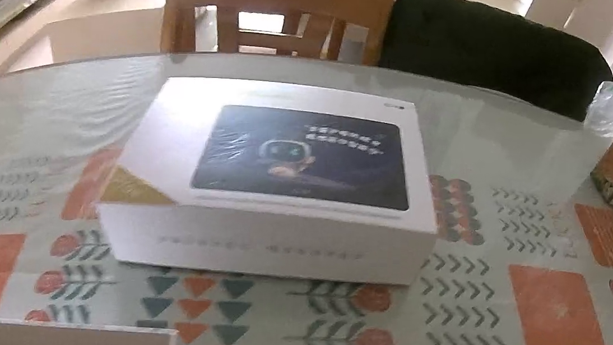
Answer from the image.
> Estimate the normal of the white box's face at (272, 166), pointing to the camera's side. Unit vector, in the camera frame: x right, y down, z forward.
(0.11, -0.74, -0.66)
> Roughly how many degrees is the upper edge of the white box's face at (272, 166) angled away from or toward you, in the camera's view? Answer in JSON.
{"direction": "away", "degrees": 49}
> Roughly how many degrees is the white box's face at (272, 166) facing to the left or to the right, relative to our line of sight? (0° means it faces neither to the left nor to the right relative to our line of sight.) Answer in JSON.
{"direction": "right", "degrees": 4}
